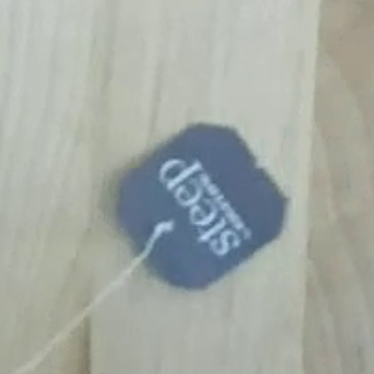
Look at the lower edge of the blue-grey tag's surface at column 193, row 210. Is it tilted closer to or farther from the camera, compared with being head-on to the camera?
farther
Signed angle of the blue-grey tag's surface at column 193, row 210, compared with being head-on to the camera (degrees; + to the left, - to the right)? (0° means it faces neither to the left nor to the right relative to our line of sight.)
-2
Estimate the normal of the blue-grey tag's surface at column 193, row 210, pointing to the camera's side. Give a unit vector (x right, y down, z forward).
[0.02, 0.15, -0.99]
